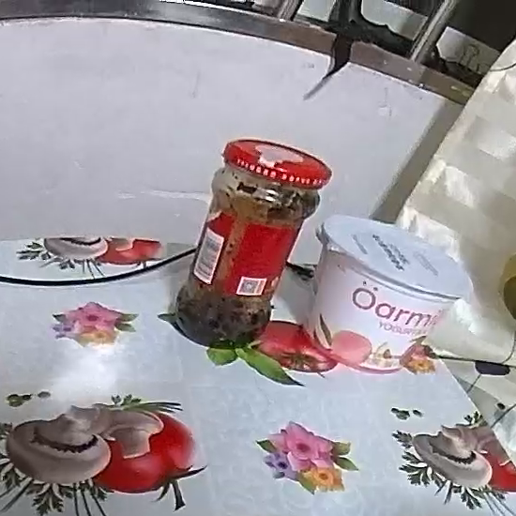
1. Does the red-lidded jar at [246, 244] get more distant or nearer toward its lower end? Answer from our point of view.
more distant
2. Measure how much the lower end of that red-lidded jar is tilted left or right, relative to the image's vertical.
21 degrees left
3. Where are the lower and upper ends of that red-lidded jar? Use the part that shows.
[210, 345] and [286, 145]
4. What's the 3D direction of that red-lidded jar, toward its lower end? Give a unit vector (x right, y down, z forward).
[-0.29, 0.87, 0.39]
